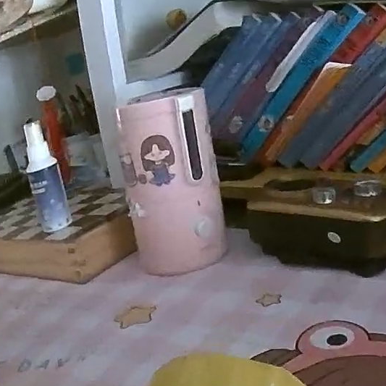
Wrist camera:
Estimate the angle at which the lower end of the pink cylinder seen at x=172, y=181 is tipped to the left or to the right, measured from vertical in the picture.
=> 7 deg right
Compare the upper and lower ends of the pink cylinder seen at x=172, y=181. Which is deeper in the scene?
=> lower
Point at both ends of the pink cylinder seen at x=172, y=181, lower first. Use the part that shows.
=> x=184, y=273 and x=163, y=91
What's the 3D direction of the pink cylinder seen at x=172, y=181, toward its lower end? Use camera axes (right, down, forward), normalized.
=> (0.12, 0.96, 0.26)
